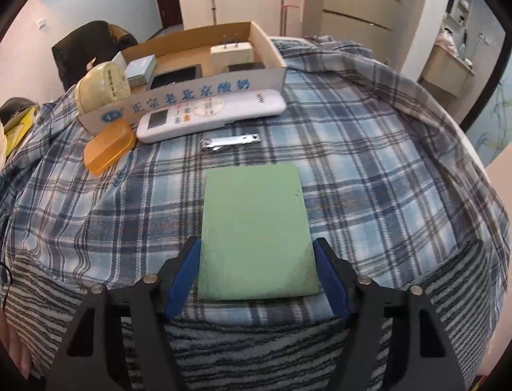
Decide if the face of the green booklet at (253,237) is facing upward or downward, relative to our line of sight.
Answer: upward
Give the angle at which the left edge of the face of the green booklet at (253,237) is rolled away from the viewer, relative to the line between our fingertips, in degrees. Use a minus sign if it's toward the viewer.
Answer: 1
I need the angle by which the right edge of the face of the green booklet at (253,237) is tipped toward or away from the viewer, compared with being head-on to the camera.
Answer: toward the viewer by 2°
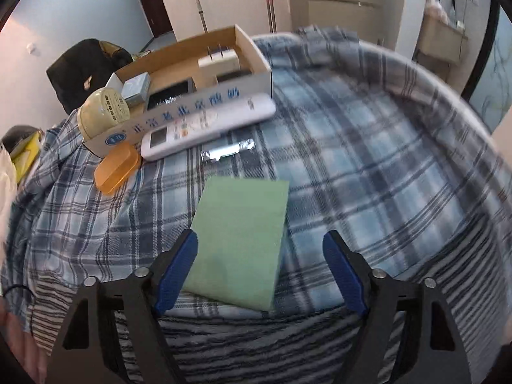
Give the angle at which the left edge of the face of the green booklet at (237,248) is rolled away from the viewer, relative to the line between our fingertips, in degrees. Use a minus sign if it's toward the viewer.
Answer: 8
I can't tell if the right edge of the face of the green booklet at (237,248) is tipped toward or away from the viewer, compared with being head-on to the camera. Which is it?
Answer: toward the viewer
